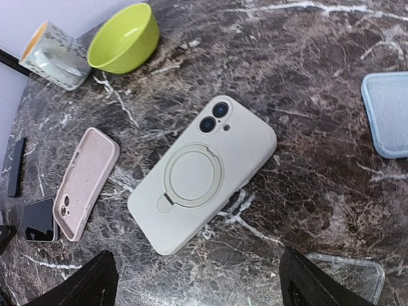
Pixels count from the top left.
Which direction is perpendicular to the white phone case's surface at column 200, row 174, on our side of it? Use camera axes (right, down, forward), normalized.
(-0.40, -0.26, -0.88)
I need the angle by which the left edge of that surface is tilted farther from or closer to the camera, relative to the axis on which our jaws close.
farther by 25°
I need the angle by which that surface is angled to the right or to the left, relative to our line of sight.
left by 25°
